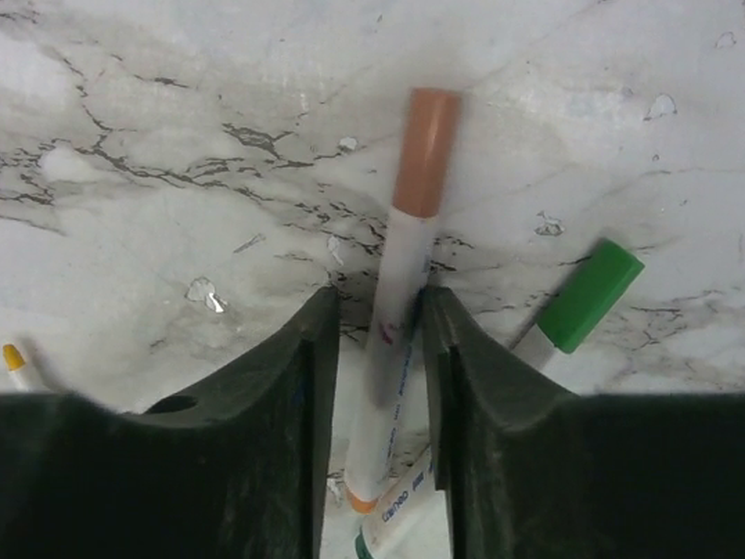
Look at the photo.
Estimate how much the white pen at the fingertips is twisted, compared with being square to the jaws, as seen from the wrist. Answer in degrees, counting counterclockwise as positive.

-13

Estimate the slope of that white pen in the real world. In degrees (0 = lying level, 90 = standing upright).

1°

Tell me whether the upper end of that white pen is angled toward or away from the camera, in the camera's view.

Toward the camera

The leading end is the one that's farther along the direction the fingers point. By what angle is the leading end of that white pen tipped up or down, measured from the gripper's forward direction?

Up by 54°

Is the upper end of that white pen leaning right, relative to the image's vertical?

Yes

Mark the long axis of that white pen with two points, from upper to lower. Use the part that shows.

(x=437, y=89) and (x=358, y=511)

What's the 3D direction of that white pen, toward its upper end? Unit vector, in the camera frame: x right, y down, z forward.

[0.16, -0.93, -0.34]

